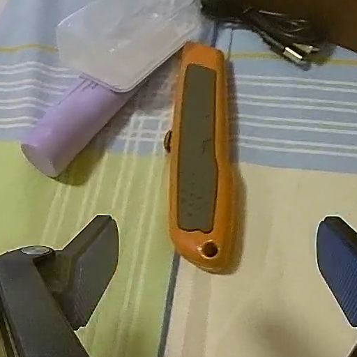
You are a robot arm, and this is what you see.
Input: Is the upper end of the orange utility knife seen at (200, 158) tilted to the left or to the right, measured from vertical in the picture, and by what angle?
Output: to the right by 1 degree
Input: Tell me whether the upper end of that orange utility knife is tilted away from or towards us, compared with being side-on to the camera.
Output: away from us
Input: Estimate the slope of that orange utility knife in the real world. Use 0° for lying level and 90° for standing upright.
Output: 3 degrees
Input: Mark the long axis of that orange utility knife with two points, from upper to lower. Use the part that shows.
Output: (202, 43) and (199, 272)
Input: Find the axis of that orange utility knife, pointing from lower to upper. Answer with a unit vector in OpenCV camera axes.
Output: (0.04, -0.86, 0.51)
